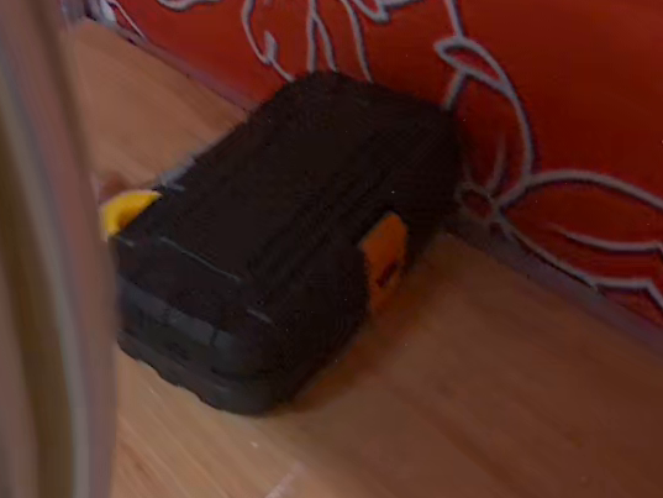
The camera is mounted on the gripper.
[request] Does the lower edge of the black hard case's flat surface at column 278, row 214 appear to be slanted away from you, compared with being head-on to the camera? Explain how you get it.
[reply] Normal (right, down, forward): [-0.03, -0.73, -0.68]
Result: Nope.
